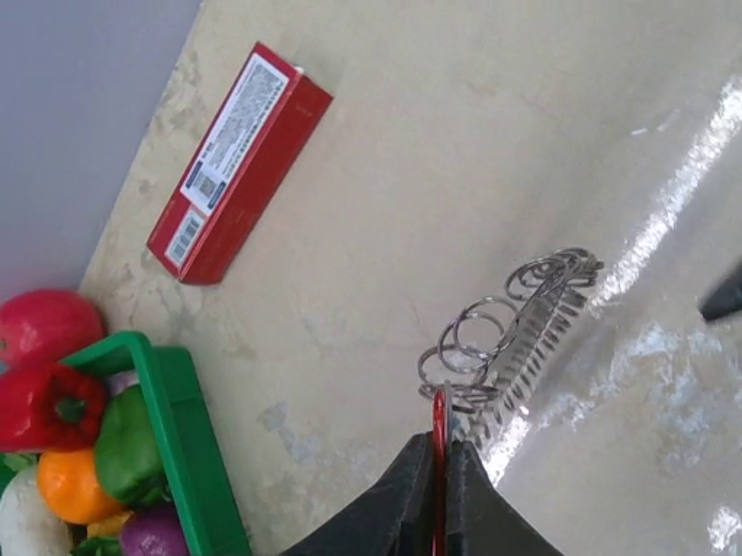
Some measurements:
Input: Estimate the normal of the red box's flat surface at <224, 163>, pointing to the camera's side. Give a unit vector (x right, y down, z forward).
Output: x=-0.46, y=-0.04, z=-0.89
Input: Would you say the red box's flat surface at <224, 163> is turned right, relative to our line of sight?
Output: no
